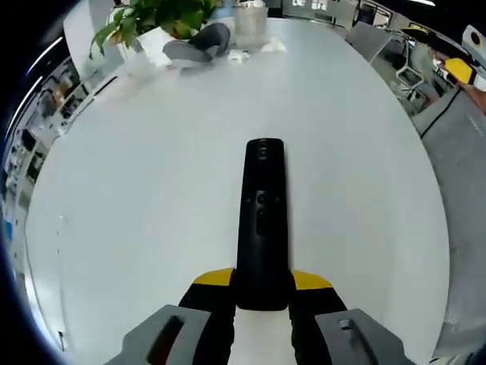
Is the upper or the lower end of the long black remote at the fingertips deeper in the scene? Upper
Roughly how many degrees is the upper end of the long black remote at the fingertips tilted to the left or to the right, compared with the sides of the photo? 2 degrees right
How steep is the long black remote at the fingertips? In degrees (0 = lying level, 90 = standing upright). 1 degree
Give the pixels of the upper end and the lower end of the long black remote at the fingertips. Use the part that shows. (267, 138) and (260, 310)
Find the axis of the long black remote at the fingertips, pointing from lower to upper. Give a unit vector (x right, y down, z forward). [0.09, -0.89, 0.45]
